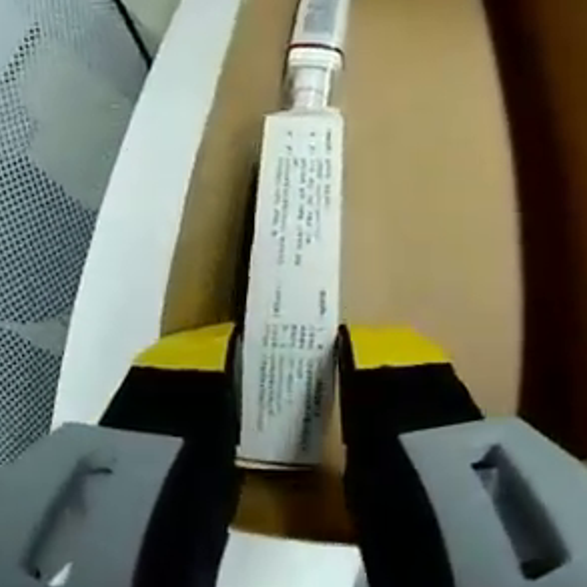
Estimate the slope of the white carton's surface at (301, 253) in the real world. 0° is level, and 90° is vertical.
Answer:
4 degrees.
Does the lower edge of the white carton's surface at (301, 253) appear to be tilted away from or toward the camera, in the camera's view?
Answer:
Toward.
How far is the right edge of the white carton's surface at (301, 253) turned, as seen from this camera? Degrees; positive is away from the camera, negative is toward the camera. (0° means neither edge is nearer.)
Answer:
-3
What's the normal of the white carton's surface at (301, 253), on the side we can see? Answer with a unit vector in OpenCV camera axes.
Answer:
[-0.07, -0.14, -0.99]
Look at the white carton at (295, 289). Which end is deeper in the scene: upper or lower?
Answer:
Upper.
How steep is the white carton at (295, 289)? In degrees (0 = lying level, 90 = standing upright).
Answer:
1 degree.
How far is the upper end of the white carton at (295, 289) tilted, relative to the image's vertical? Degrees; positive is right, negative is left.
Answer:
4
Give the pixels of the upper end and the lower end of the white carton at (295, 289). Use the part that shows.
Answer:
(307, 109) and (280, 466)
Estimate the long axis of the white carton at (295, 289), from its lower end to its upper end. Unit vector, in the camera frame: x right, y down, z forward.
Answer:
[0.07, -0.99, 0.14]
